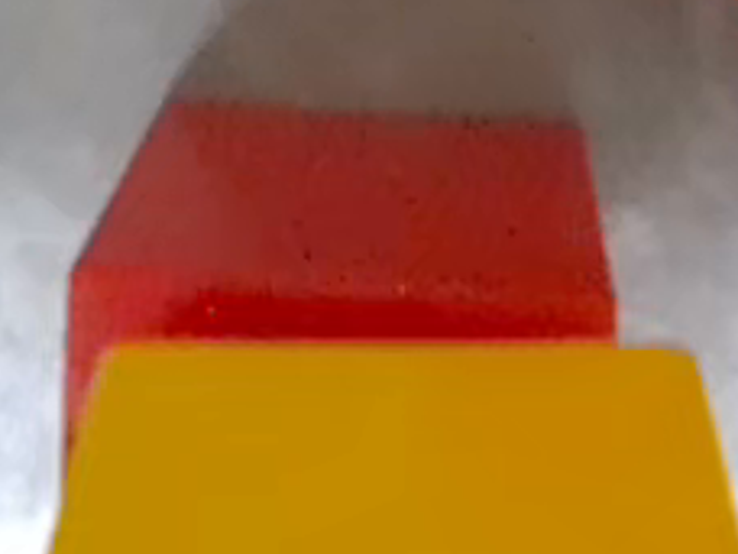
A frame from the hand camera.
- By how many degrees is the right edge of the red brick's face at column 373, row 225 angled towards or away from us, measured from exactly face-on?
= Away by 6 deg
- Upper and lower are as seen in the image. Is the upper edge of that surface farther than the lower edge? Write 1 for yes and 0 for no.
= 1
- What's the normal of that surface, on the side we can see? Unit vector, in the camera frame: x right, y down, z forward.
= [0.04, -0.93, -0.38]
